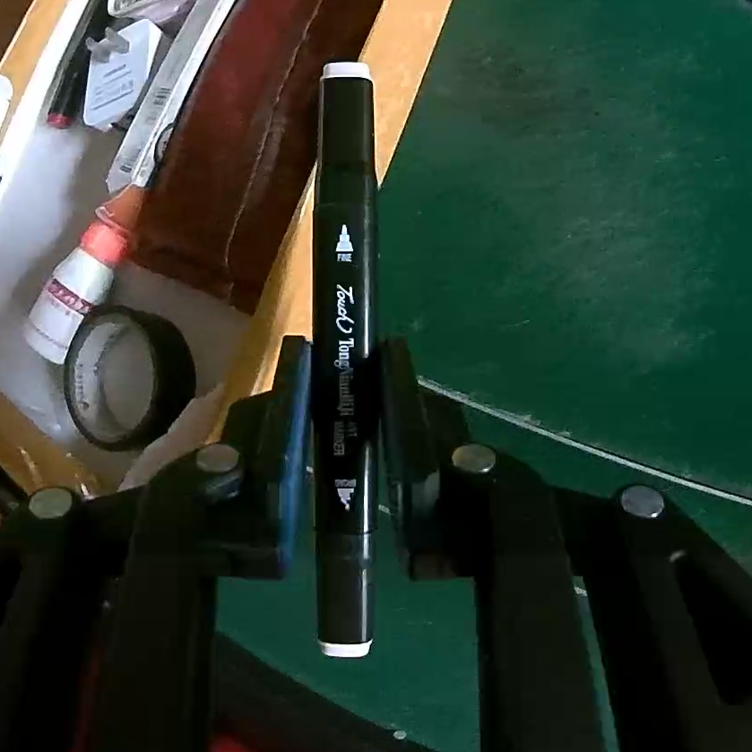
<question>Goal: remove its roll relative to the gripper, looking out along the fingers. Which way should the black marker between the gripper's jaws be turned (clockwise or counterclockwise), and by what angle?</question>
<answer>0 degrees</answer>
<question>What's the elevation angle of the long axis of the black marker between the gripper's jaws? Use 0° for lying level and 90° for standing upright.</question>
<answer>4 degrees</answer>
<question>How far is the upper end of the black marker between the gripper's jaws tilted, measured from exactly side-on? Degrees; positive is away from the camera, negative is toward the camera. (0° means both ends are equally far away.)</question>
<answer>-3</answer>
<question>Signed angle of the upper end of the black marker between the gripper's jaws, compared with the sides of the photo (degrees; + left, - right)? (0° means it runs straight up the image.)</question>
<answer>0</answer>
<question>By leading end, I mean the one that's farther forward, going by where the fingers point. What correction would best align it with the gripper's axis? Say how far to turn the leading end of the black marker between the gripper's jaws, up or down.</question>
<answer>turn it down by 61 degrees</answer>
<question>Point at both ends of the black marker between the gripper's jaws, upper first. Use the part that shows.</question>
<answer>(345, 63) and (345, 656)</answer>
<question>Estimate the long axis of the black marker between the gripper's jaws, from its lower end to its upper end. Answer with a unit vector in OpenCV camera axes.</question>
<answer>x=-0.01, y=-1.00, z=-0.06</answer>
